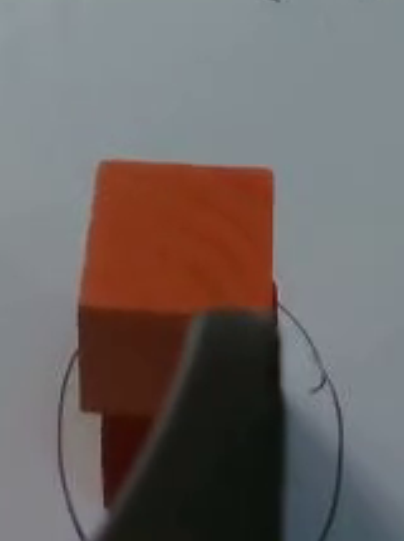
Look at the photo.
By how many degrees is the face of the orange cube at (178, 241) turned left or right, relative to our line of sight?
left by 1 degree
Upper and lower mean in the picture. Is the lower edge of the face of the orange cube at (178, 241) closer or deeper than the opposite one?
closer
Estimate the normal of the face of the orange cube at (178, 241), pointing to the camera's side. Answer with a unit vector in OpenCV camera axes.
x=0.00, y=-0.60, z=-0.80
